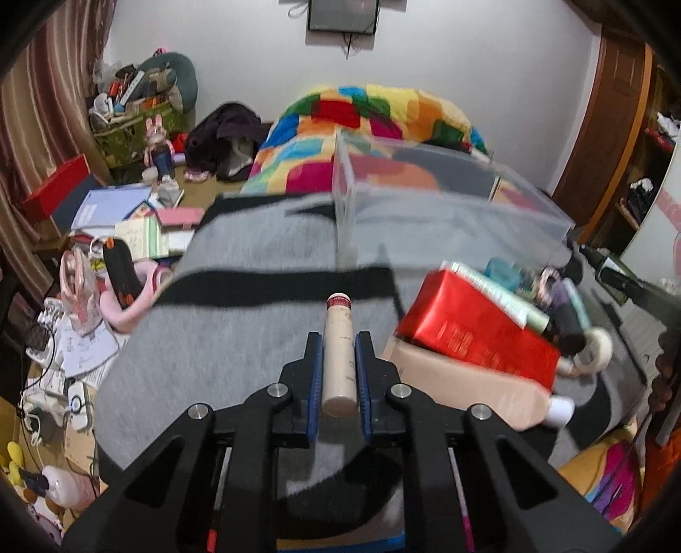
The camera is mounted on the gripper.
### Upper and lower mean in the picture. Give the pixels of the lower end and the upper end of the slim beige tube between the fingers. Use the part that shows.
column 340, row 416 and column 339, row 292

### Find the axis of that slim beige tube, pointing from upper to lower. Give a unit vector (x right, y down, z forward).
x=0.01, y=0.41, z=-0.91

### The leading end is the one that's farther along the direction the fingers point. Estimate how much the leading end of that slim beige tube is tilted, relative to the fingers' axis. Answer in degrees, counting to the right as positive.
0

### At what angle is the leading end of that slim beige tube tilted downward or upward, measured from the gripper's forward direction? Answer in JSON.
{"direction": "up", "degrees": 8}

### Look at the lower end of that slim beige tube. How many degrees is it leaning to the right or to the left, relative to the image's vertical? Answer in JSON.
{"direction": "none", "degrees": 0}

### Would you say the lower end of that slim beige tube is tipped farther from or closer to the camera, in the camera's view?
Closer.

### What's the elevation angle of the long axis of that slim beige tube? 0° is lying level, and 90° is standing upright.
18°.

